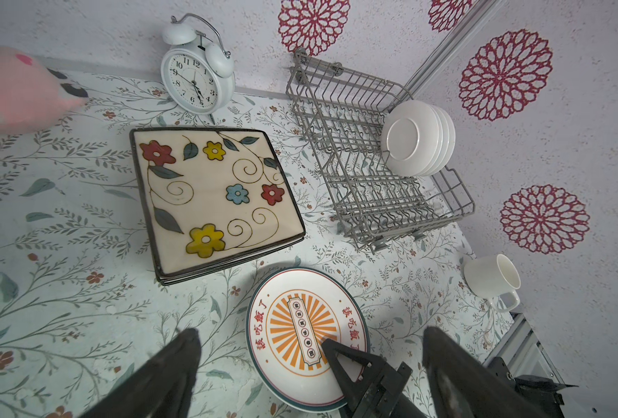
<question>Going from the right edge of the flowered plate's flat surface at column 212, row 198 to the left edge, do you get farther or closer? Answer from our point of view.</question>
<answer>closer</answer>
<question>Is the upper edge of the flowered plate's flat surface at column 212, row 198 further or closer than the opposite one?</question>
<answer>further</answer>
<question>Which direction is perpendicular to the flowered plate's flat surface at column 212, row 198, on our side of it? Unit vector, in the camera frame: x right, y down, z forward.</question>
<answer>x=0.46, y=-0.46, z=-0.76</answer>
